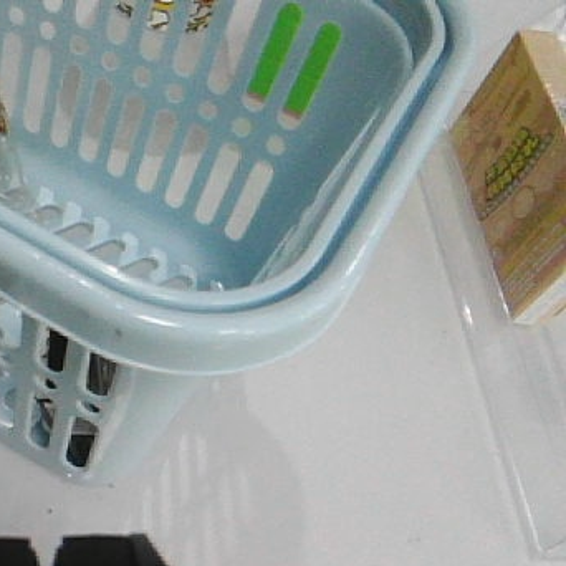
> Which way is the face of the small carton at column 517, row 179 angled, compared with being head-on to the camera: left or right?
Left
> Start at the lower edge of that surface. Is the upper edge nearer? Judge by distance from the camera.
No
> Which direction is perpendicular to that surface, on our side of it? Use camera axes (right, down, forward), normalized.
x=-0.93, y=-0.11, z=-0.36
